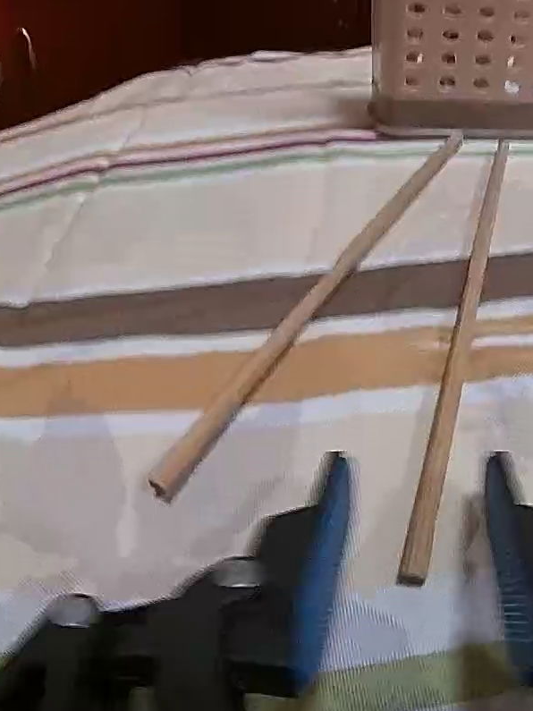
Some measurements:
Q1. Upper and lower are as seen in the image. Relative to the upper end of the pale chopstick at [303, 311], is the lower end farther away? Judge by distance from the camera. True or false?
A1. false

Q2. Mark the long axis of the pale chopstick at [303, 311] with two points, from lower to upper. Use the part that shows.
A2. [155, 495] and [462, 135]

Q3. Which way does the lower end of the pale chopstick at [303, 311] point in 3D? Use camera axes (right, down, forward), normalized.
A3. (-0.54, 0.64, -0.54)

